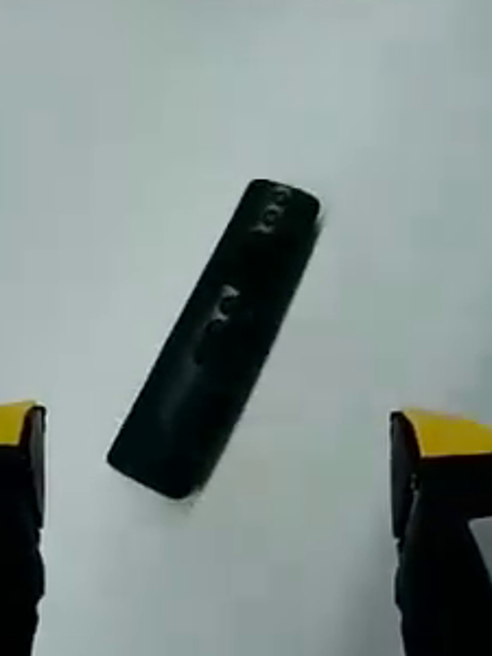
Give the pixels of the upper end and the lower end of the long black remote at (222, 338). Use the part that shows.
(296, 188) and (144, 484)
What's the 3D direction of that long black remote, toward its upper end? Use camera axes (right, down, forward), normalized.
x=0.42, y=-0.88, z=0.22
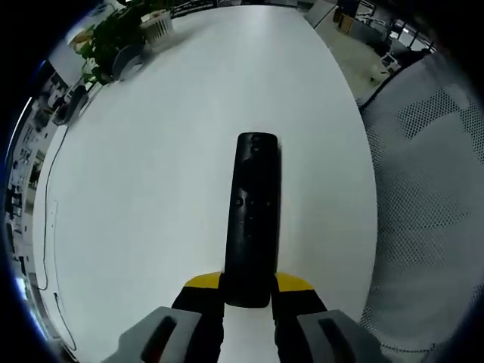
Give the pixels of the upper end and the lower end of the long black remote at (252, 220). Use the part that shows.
(259, 132) and (245, 307)
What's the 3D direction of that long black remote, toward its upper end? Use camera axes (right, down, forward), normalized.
x=0.09, y=-0.95, z=0.29
